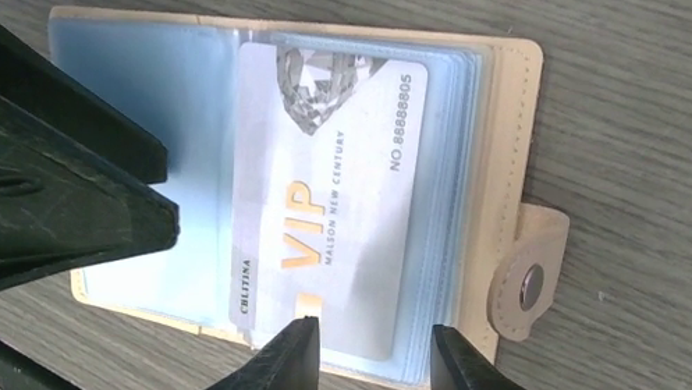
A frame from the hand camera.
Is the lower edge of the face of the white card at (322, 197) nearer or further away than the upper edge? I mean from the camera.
further away
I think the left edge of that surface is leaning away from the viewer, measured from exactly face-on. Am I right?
yes
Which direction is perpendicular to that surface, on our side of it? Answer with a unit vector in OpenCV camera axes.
[-0.42, 0.13, -0.90]
